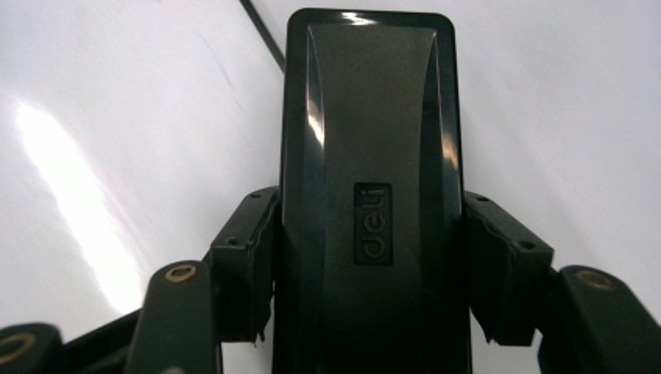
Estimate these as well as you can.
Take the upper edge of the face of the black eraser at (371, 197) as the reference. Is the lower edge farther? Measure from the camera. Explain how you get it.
Normal (right, down, forward): x=0.01, y=-0.19, z=-0.98
Result: No
